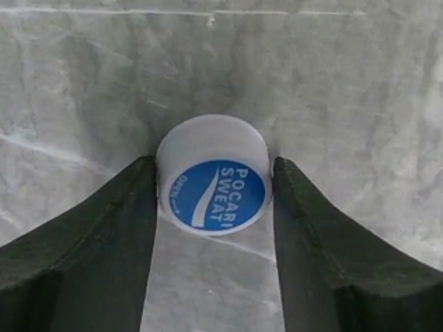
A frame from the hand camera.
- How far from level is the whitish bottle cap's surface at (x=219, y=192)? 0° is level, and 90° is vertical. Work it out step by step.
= Normal (right, down, forward): [0.10, 0.59, -0.80]
Up: [0.10, 0.64, -0.76]
Result: 4 degrees
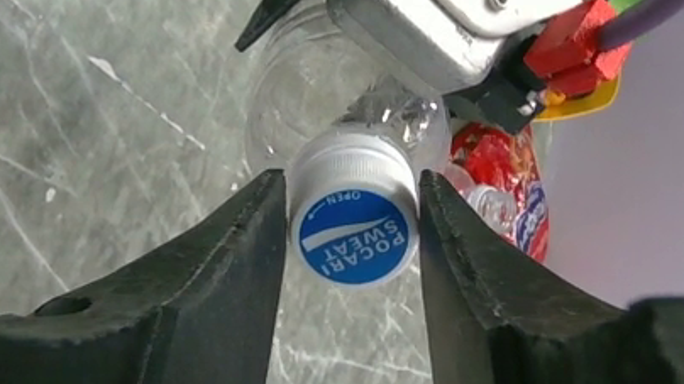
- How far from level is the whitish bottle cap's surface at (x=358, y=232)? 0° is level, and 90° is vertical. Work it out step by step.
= Normal (right, down, forward): [-0.03, 0.50, -0.87]
Up: [0.73, 0.11, -0.67]
Result: 52 degrees
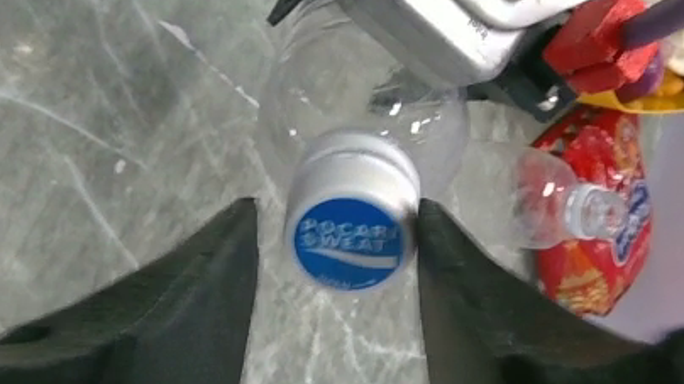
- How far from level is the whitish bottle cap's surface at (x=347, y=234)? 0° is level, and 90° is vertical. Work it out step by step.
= Normal (right, down, forward): [-0.13, 0.46, -0.88]
Up: [0.63, 0.17, -0.75]
Result: 49 degrees
